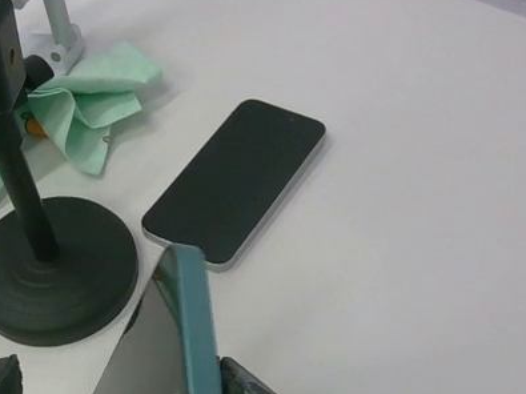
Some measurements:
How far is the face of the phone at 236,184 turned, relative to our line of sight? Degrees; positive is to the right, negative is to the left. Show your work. Normal (right, down, forward): x=0.05, y=-0.65, z=-0.76
Result: 1
